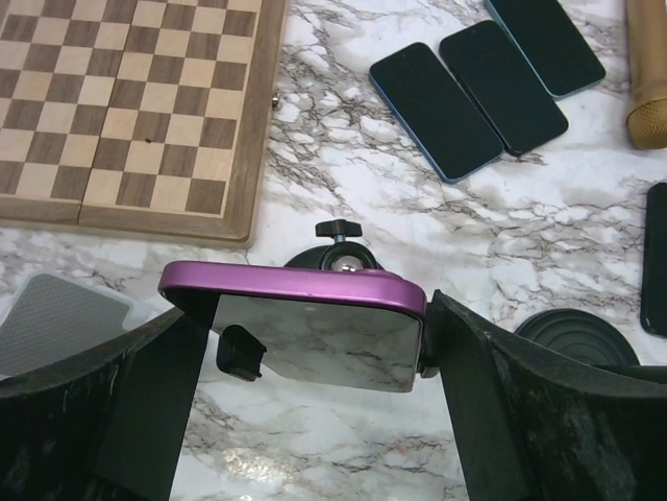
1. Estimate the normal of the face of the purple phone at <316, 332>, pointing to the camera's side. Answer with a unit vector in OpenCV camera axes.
[-0.14, 0.90, -0.41]
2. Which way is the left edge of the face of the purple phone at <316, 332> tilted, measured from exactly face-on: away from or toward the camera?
Away
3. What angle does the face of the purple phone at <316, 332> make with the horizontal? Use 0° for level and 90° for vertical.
81°
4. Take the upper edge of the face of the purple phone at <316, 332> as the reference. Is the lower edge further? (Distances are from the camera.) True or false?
True
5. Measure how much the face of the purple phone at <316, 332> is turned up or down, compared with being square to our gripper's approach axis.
Down by 16°
